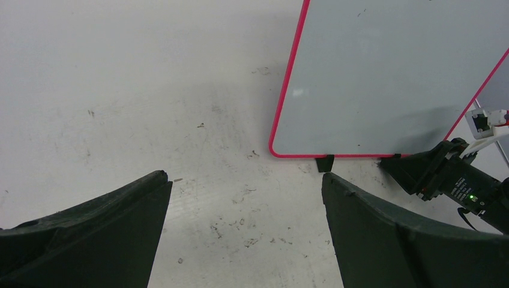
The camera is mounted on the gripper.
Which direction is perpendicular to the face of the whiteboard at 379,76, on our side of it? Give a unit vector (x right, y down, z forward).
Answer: (0.23, 0.56, -0.79)
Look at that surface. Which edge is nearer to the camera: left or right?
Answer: Left.
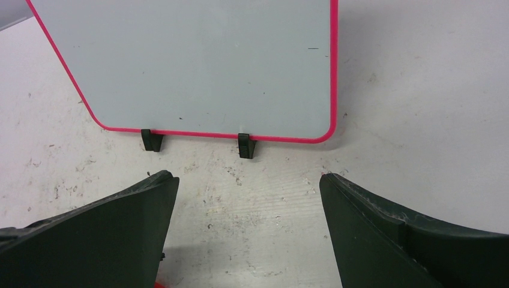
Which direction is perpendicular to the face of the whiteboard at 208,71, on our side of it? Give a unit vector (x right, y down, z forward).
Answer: (-0.33, 0.56, -0.76)
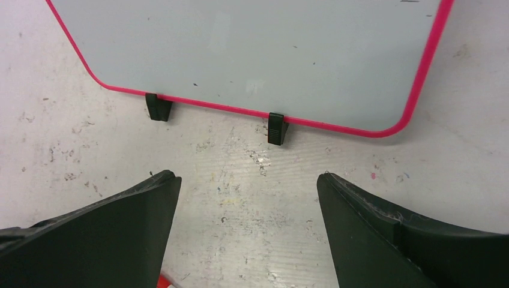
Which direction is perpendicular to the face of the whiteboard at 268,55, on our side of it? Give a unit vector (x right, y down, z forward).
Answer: (-0.41, 0.64, -0.65)
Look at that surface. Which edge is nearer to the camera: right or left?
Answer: Right.
